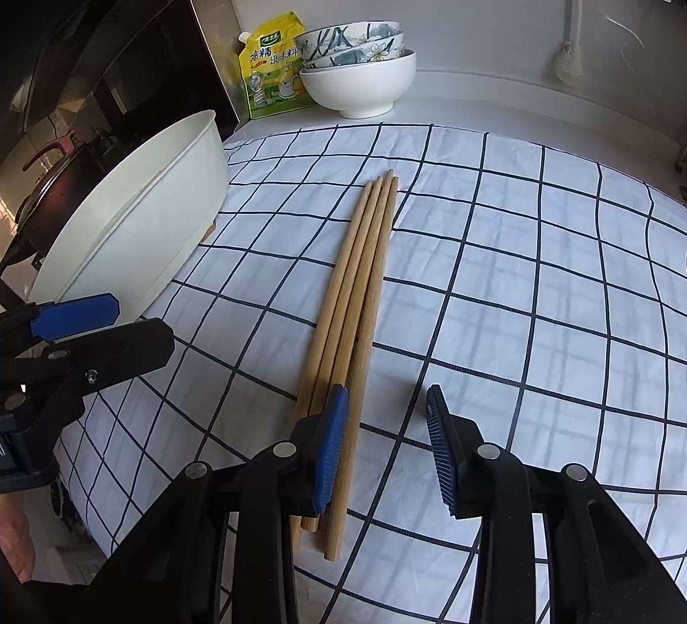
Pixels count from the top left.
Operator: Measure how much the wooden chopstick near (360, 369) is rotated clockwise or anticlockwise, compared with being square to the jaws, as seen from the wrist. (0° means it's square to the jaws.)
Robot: clockwise by 9°
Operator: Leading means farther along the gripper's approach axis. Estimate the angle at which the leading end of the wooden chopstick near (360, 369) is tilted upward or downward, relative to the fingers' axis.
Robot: up by 49°
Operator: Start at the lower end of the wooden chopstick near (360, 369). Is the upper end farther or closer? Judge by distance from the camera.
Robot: farther
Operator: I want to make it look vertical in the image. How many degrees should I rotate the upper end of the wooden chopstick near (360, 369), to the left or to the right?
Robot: turn it left by 9°
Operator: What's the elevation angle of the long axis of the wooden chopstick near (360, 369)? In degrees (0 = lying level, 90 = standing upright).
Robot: 1°
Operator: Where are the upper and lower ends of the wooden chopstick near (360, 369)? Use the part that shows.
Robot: (395, 177) and (332, 560)
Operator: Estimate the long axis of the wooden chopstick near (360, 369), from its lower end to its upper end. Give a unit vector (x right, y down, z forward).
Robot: (0.19, -0.86, 0.46)
